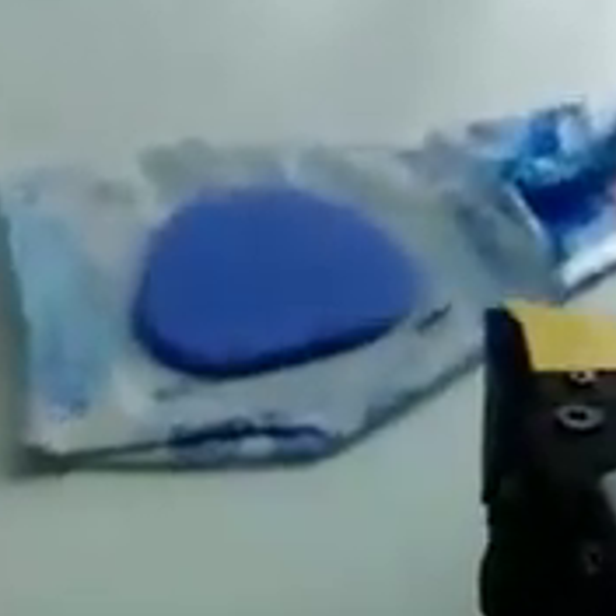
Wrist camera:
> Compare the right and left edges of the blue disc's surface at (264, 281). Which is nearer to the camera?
left
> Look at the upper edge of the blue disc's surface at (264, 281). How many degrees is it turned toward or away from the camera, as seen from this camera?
37 deg away
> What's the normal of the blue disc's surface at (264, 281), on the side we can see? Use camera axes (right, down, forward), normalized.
x=0.35, y=-0.54, z=-0.76
